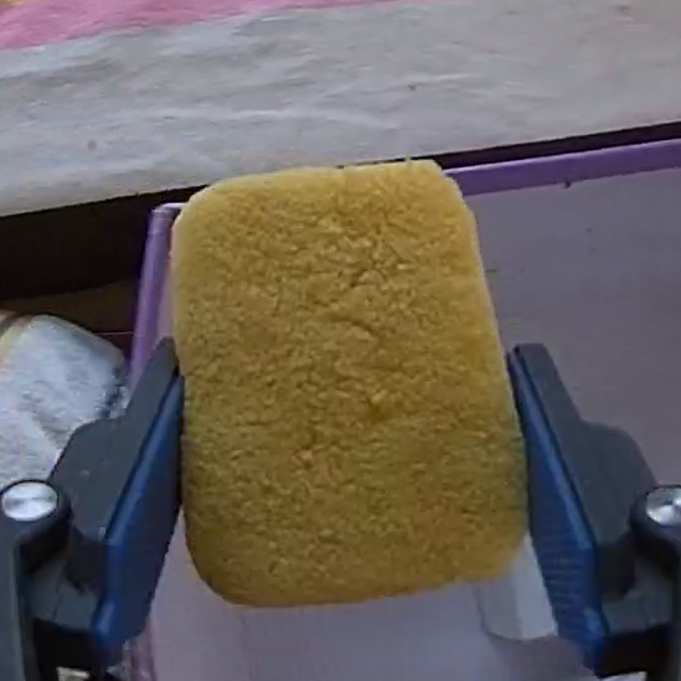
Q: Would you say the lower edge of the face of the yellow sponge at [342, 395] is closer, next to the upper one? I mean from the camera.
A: Yes
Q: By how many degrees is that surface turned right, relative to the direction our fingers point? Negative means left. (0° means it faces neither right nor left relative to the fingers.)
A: 2
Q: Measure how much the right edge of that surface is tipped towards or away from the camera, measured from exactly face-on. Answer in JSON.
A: {"direction": "away", "degrees": 1}
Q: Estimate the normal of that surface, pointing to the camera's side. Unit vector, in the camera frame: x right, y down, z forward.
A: (0.01, -0.22, -0.98)
